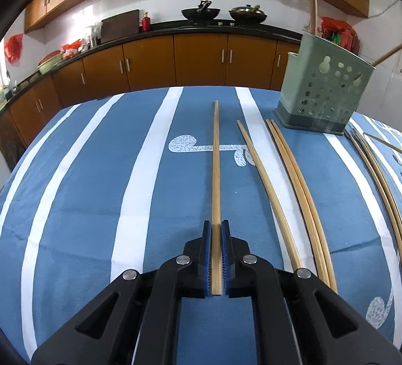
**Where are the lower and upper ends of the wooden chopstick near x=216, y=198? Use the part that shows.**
x=217, y=295 and x=215, y=100

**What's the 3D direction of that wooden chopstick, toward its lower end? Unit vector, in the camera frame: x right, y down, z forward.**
[-0.05, 0.78, -0.63]

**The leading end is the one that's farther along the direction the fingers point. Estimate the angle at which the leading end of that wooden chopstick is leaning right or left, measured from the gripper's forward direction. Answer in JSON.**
{"direction": "none", "degrees": 0}

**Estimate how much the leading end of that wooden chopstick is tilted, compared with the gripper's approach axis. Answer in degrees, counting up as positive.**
36

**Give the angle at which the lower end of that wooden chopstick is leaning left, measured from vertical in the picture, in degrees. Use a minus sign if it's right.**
0

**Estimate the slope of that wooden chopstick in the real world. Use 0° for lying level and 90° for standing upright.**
0°.

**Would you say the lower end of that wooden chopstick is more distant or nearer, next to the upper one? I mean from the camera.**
Nearer.

